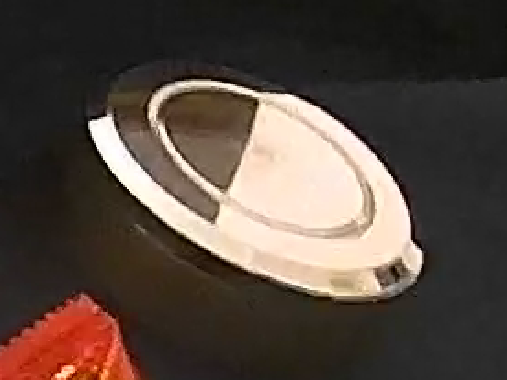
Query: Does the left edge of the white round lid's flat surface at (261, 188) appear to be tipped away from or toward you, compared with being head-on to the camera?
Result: toward
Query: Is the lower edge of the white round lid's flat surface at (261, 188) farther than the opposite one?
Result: no
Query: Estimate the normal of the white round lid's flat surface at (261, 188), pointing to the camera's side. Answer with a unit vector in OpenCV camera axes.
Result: [0.34, -0.77, -0.54]
